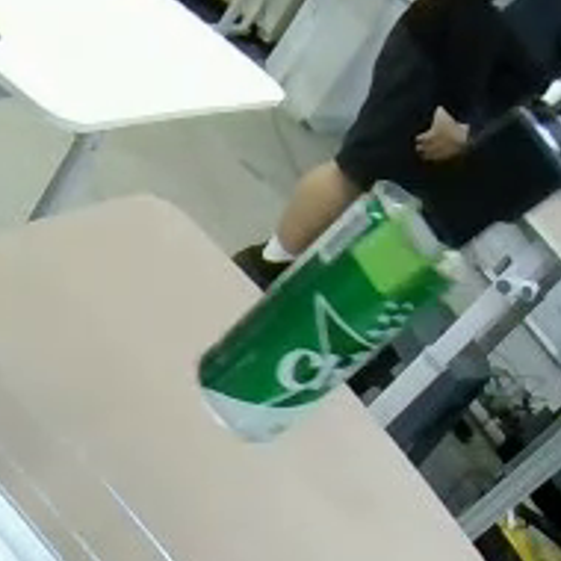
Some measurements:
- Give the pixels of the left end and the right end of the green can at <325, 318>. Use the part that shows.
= <213, 411> and <435, 225>
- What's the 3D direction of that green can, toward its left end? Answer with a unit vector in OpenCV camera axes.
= [-0.61, 0.56, 0.57]
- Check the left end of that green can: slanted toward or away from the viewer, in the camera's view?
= Away.
